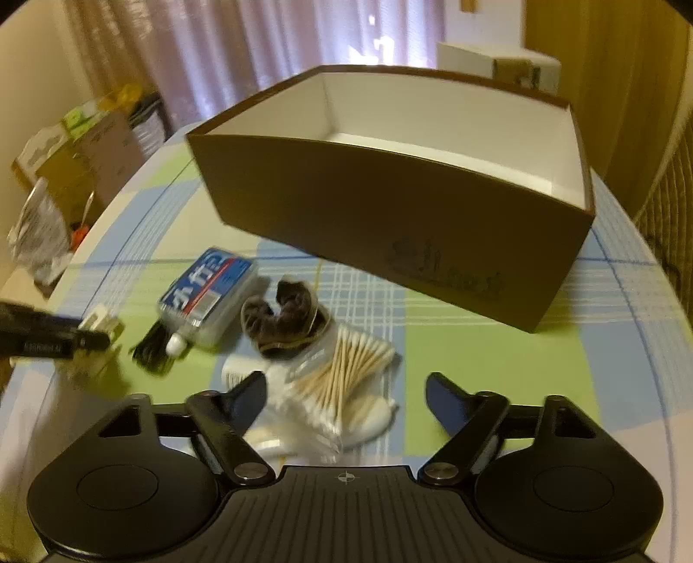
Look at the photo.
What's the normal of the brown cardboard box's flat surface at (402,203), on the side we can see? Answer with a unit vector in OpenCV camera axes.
(-0.50, 0.69, -0.53)

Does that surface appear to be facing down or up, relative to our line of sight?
down

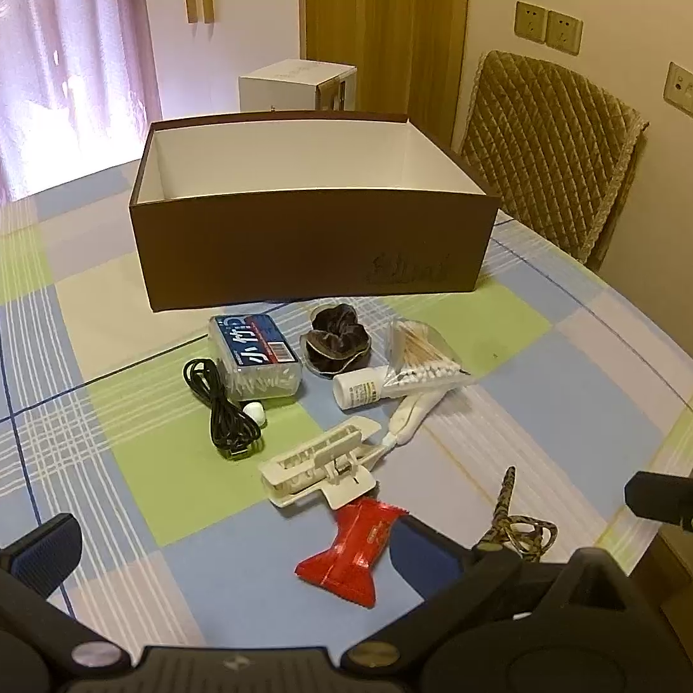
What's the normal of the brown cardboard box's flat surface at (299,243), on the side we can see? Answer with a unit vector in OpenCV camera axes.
(0.21, 0.70, -0.68)

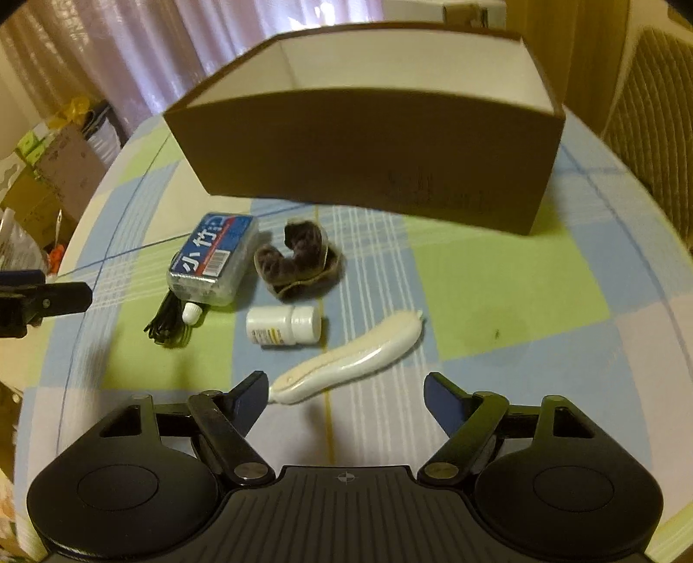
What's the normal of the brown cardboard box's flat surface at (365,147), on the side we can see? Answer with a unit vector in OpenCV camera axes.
(-0.33, 0.81, -0.48)

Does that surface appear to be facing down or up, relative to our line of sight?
down

